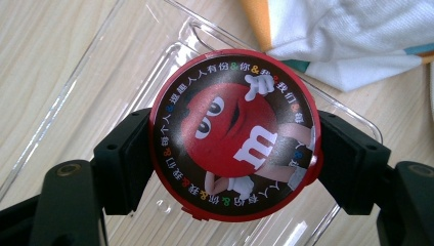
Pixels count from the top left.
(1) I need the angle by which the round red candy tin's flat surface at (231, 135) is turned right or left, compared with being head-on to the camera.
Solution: left by 1°
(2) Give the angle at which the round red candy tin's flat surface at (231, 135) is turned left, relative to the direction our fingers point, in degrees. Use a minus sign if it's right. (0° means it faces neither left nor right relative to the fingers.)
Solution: 5
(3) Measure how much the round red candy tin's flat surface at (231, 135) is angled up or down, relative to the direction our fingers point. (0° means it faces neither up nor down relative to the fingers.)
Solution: up by 17°
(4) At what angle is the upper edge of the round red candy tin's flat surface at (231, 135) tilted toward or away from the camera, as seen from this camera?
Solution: toward by 4°
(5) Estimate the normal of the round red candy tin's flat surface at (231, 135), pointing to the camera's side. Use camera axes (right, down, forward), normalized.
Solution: x=-0.09, y=0.00, z=-1.00
